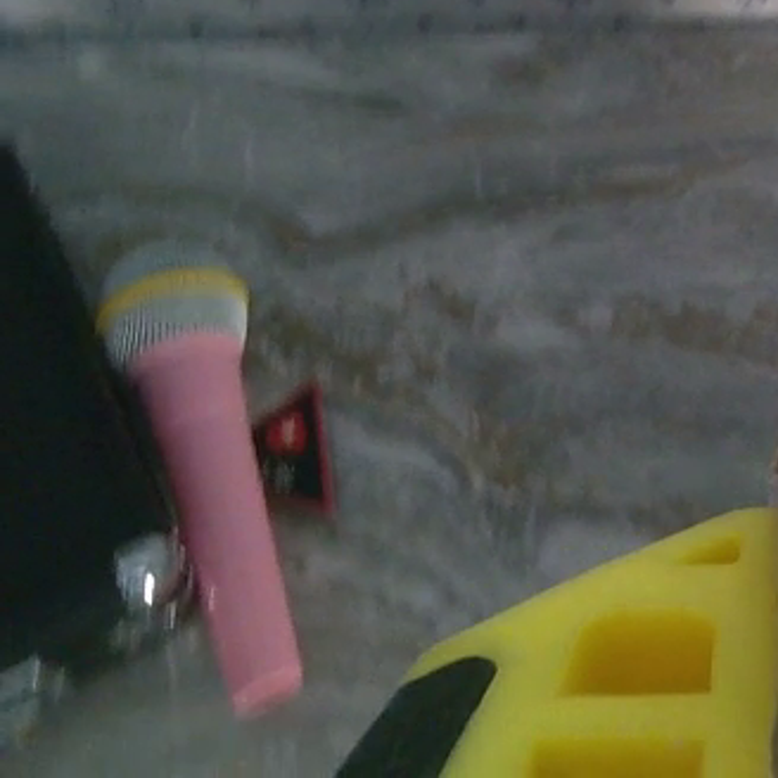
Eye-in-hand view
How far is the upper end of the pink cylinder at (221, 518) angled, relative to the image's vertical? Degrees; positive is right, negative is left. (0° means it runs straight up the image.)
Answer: -15
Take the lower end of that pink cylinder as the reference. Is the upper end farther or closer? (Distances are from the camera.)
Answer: farther
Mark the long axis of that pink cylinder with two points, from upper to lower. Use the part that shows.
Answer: (174, 337) and (270, 706)
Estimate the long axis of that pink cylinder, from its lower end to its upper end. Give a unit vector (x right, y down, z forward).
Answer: [-0.32, -0.88, 0.35]
